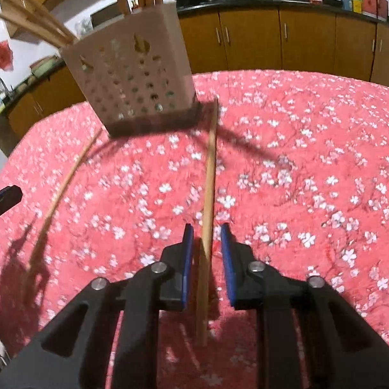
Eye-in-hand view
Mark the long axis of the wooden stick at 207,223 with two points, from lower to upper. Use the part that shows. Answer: 199,345 and 214,98
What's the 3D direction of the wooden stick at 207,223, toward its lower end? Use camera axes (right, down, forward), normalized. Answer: (-0.09, 0.83, -0.55)
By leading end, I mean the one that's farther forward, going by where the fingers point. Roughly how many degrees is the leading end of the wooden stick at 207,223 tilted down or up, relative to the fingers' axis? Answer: Up by 37 degrees
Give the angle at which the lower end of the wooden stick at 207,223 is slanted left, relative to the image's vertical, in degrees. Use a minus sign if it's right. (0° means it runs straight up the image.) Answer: 3
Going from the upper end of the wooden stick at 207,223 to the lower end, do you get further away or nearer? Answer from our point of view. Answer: Nearer
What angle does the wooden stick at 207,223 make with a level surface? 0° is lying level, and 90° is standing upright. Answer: 0 degrees
